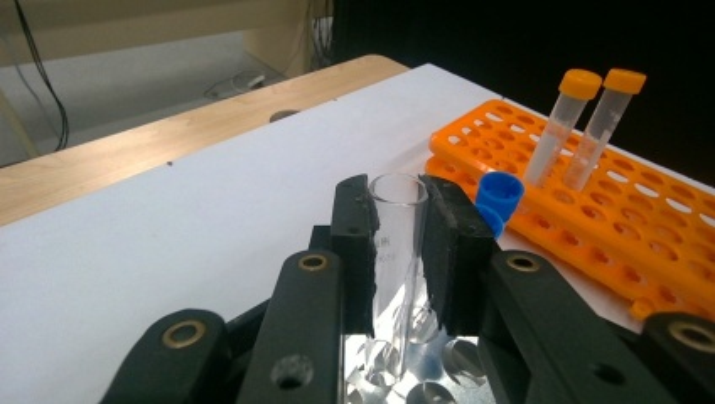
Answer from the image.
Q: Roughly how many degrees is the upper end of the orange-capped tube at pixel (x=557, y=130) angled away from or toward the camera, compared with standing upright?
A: 0 deg
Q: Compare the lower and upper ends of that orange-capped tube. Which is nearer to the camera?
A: upper
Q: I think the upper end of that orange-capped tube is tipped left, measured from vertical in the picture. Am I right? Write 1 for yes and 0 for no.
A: 0
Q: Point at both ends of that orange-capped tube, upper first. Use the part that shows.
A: (x=586, y=71) and (x=530, y=183)
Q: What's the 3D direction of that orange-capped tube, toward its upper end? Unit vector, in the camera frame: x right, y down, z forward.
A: (0.08, -0.75, -0.66)
